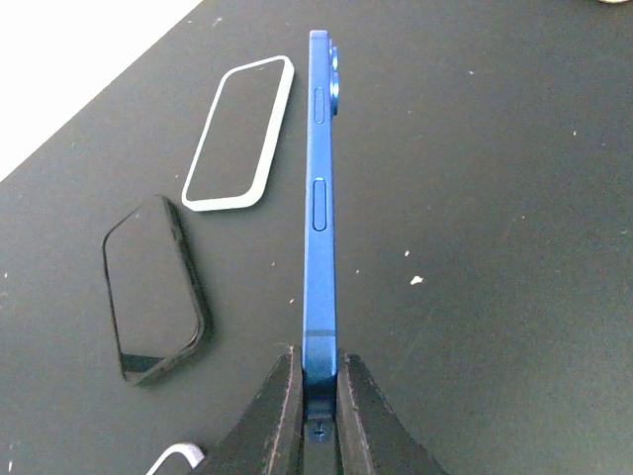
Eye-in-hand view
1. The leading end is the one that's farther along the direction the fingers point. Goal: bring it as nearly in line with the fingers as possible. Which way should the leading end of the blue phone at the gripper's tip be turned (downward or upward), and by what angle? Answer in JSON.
{"turn": "down", "degrees": 34}
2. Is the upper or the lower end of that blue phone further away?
upper
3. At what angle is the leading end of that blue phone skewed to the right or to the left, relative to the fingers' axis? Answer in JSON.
{"direction": "right", "degrees": 1}
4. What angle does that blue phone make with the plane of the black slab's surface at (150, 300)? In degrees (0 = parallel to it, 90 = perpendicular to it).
5°
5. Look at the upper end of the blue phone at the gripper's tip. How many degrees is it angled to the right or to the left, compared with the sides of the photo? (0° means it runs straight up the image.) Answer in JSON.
{"direction": "right", "degrees": 1}
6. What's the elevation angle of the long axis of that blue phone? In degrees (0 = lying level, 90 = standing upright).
4°
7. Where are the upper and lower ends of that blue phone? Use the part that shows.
(324, 31) and (316, 440)
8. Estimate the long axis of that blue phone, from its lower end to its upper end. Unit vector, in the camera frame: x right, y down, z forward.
[0.02, -0.85, 0.52]
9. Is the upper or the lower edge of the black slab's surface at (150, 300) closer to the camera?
lower
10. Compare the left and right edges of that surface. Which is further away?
left
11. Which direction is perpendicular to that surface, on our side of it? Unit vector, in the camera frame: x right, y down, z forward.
[-0.42, -0.40, -0.82]
